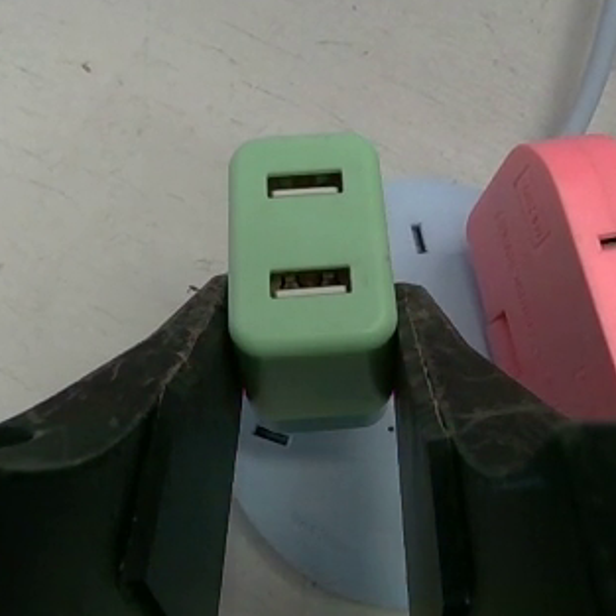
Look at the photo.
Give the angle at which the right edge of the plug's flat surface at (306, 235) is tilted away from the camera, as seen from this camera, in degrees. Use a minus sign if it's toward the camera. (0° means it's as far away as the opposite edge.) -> -3
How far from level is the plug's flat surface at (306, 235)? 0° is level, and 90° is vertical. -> 6°
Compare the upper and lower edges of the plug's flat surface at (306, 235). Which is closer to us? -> lower
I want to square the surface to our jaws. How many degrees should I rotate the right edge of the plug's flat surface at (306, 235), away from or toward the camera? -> turn it 1° toward the camera
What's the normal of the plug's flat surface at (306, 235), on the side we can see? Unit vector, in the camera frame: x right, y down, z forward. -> x=-0.05, y=-0.37, z=-0.93
